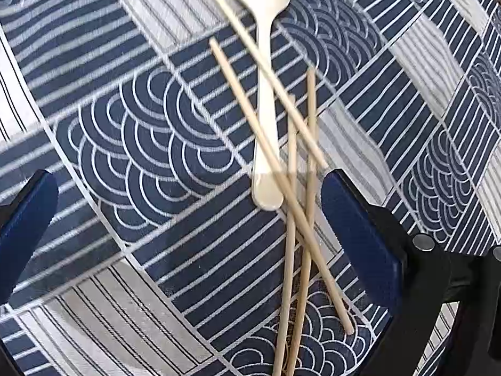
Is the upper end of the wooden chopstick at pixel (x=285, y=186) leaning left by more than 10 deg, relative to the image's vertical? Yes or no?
Yes
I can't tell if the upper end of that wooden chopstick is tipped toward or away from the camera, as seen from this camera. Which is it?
Toward
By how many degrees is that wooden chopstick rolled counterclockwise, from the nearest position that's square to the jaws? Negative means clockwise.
29
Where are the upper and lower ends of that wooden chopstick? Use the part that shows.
(x=210, y=37) and (x=350, y=334)
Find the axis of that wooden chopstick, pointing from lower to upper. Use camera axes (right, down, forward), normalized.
[-0.43, -0.89, -0.11]
